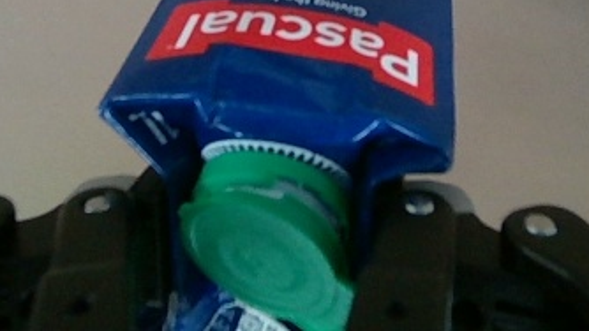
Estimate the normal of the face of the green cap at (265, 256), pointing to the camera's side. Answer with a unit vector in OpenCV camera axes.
[-0.31, 0.68, -0.67]
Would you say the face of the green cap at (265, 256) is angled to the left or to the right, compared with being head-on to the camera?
to the left
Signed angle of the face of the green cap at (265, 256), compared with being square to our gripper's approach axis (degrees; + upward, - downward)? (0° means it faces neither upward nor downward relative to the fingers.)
-19
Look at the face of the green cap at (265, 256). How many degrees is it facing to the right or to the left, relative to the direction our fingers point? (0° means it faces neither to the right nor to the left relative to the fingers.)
17 degrees to the left
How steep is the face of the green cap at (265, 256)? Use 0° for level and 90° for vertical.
14 degrees
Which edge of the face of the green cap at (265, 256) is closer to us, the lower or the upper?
the upper edge
